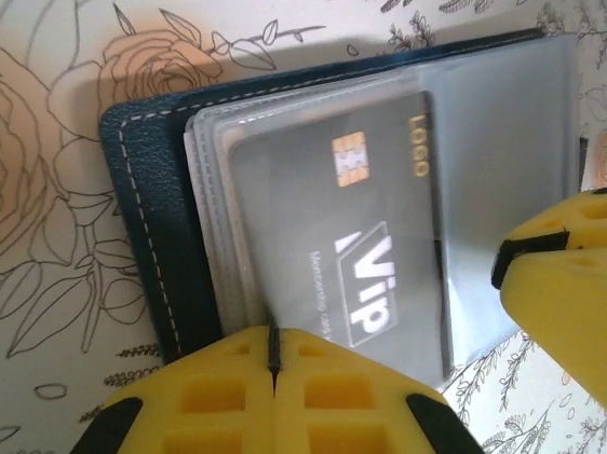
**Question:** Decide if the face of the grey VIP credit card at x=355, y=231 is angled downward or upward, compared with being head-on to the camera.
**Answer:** Down

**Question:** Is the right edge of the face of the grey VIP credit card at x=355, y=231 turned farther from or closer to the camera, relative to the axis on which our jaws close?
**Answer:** Farther

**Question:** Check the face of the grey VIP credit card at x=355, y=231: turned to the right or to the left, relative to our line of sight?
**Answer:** Right

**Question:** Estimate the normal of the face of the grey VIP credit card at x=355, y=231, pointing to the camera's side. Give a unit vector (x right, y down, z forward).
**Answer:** [0.58, 0.19, -0.79]

